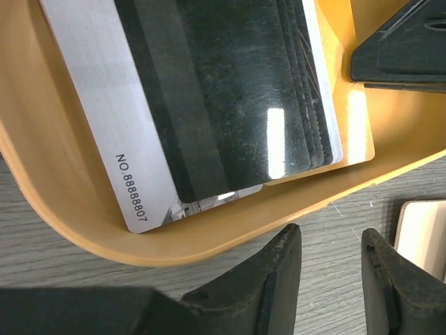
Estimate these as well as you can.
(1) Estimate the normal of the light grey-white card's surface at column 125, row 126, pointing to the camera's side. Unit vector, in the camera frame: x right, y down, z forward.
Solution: x=0.10, y=0.08, z=-0.99
